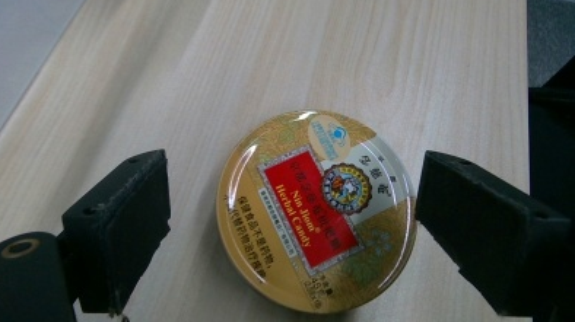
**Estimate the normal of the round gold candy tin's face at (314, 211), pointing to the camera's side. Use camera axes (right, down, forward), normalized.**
[0.11, -0.29, -0.95]

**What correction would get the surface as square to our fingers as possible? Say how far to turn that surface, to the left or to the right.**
Turn it 3 deg to the left.

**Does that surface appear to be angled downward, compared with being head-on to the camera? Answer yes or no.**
No.

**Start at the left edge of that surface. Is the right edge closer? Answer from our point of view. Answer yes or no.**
No.

